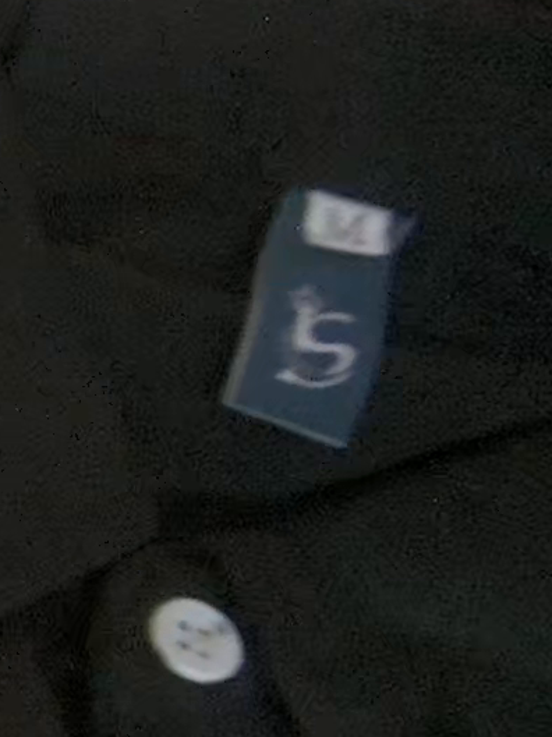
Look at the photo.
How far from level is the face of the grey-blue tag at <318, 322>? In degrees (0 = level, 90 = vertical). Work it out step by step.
Normal (right, down, forward): x=0.44, y=-0.34, z=-0.83
Up: x=0.44, y=-0.20, z=-0.88
Result: 9 degrees
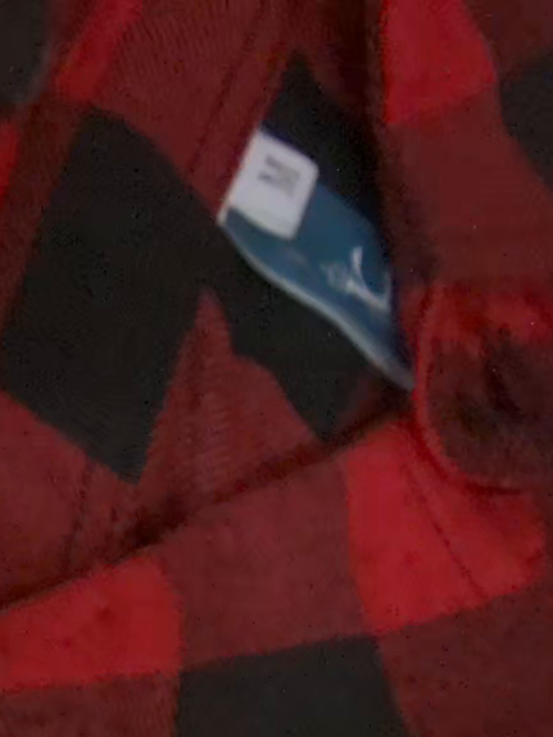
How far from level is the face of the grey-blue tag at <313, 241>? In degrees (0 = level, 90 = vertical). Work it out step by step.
Normal (right, down, forward): x=0.52, y=-0.35, z=-0.77
Up: x=0.20, y=-0.50, z=-0.84
Result: 21 degrees
